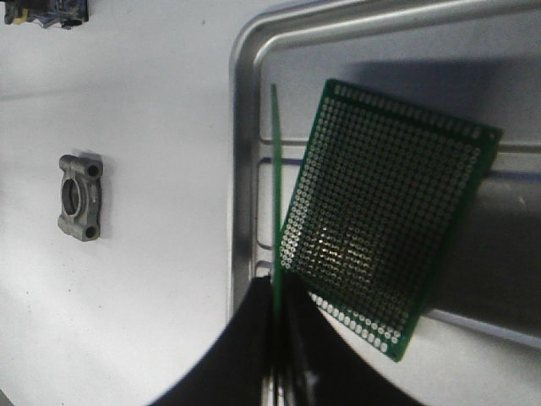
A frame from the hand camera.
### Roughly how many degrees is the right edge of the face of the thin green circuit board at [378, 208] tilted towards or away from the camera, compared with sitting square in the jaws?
40 degrees towards.

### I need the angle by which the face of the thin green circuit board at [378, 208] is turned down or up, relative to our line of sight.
7 degrees down.

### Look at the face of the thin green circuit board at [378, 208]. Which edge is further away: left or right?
Left.

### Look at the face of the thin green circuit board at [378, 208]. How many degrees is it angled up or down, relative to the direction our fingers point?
16 degrees up.

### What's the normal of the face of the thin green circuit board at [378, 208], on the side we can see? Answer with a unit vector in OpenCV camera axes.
x=-0.65, y=0.09, z=-0.75

